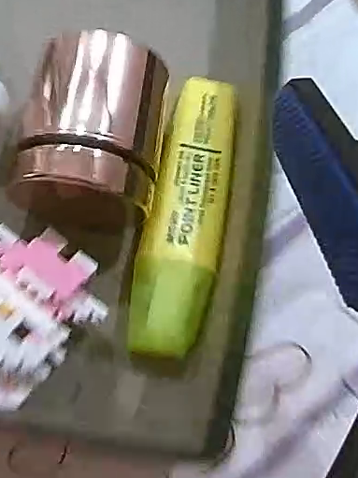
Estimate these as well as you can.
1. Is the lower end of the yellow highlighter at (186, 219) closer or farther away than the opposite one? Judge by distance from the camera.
Closer
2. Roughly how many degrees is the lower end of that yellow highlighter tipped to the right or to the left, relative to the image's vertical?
Left by 11 deg
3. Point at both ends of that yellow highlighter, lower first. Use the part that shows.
(155, 357) and (211, 79)
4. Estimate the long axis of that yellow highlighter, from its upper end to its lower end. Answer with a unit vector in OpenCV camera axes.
x=-0.17, y=0.93, z=-0.31
